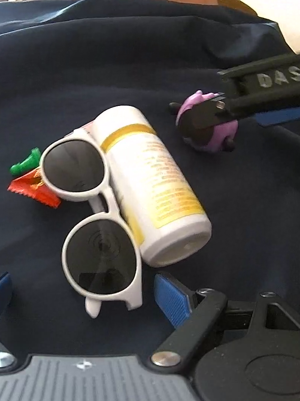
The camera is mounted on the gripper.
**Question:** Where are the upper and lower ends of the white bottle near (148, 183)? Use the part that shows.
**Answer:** (109, 108) and (183, 259)

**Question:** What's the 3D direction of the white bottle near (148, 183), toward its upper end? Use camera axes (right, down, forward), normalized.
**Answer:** x=-0.38, y=-0.80, z=0.46

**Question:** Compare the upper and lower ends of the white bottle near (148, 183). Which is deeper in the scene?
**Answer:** Upper

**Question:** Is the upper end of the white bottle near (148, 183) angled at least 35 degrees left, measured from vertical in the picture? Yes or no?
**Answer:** No

